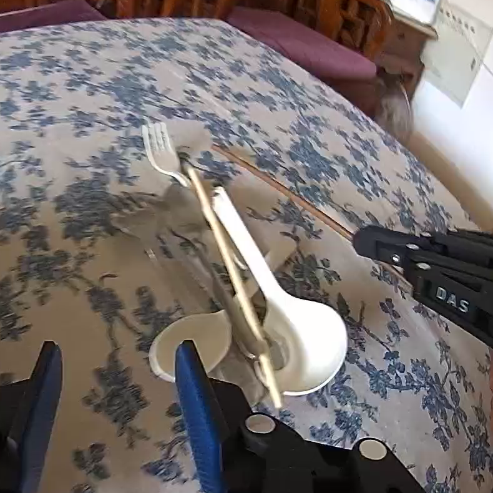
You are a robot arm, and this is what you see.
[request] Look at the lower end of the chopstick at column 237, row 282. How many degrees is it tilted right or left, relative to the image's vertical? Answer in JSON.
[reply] {"direction": "right", "degrees": 21}
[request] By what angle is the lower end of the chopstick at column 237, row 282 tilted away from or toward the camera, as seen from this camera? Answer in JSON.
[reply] {"direction": "toward", "degrees": 33}
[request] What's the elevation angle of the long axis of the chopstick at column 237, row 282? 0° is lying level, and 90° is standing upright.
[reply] 0°
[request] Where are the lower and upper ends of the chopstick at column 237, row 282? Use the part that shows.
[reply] column 280, row 408 and column 186, row 159
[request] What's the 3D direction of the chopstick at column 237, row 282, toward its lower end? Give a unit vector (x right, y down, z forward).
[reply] [0.34, 0.76, -0.56]
